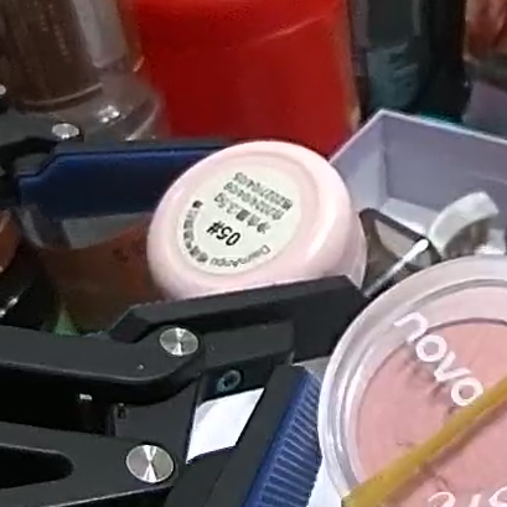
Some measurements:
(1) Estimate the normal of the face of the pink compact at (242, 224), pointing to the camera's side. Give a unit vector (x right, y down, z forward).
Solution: x=-0.30, y=-0.53, z=-0.79
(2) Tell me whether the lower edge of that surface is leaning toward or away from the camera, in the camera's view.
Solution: Toward
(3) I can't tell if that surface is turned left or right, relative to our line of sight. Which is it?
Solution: Left
